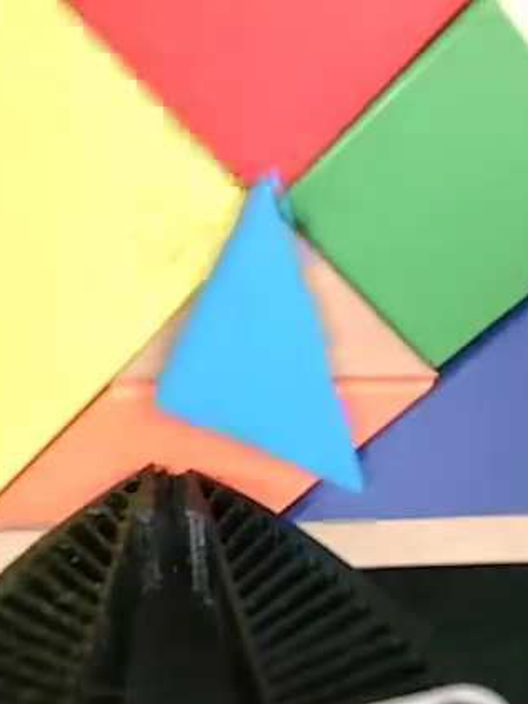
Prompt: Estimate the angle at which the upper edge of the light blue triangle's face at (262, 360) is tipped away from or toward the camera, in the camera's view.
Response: 27° toward the camera.

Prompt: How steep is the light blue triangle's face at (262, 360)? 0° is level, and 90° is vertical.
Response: 3°.

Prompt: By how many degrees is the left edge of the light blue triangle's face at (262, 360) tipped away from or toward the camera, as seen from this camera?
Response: 2° toward the camera.

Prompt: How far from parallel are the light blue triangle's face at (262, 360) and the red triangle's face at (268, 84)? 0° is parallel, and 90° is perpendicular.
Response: 2°.

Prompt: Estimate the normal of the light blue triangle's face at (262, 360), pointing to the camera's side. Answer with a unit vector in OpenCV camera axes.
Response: x=0.04, y=0.44, z=-0.90

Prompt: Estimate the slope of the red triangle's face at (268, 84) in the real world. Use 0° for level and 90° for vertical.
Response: 1°.

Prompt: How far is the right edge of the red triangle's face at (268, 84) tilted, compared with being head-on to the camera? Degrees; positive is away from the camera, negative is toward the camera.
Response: 4

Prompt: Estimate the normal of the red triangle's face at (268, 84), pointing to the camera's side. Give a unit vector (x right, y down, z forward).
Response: x=0.06, y=0.41, z=-0.91

